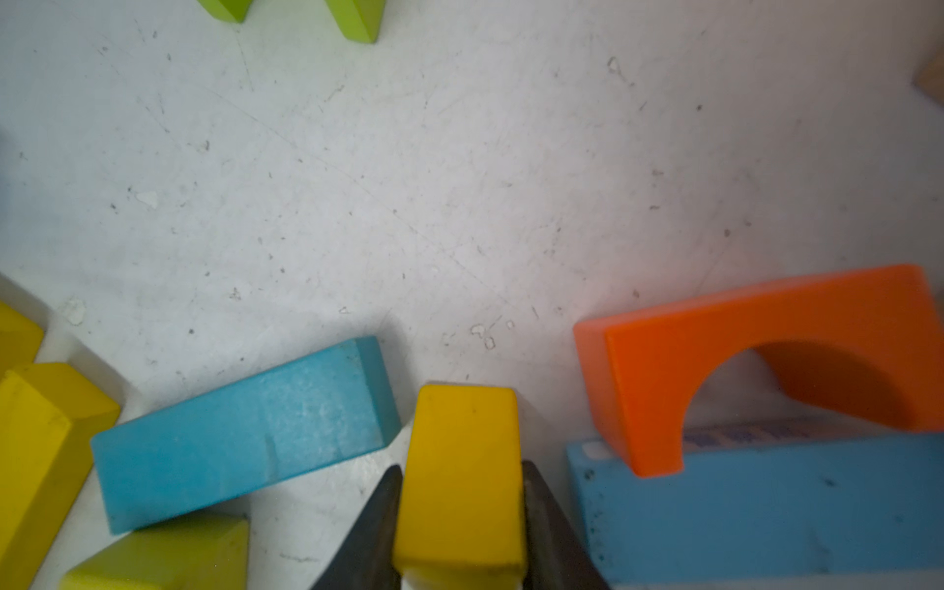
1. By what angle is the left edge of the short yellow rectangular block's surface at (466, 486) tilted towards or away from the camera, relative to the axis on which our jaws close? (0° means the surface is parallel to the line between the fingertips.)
Away by 2 degrees
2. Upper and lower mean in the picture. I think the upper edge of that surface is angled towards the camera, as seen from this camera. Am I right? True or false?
False
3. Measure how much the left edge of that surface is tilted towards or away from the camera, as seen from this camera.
Away by 1 degree
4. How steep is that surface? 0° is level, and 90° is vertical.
42 degrees
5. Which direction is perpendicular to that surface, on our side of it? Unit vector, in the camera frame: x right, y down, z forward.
(0.00, -0.70, -0.71)
